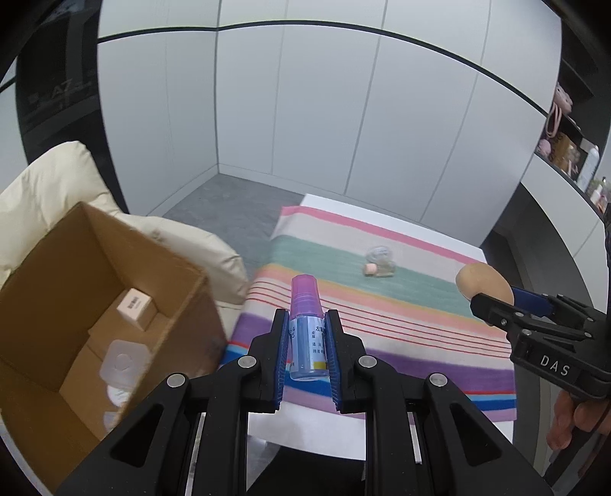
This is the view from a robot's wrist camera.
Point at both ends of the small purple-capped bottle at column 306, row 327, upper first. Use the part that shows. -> column 303, row 274 and column 309, row 380
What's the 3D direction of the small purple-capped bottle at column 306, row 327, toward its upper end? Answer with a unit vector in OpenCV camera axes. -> [-0.05, -0.70, 0.72]
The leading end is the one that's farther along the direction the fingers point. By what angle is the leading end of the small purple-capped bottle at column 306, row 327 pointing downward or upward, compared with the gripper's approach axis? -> 31° up
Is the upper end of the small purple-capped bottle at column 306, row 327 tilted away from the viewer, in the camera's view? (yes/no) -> yes
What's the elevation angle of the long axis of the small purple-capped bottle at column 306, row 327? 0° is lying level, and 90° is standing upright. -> 1°
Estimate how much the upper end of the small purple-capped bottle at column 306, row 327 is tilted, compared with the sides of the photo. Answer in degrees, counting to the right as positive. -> -3
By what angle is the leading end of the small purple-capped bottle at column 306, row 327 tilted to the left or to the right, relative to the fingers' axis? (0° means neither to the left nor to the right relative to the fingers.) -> 3° left
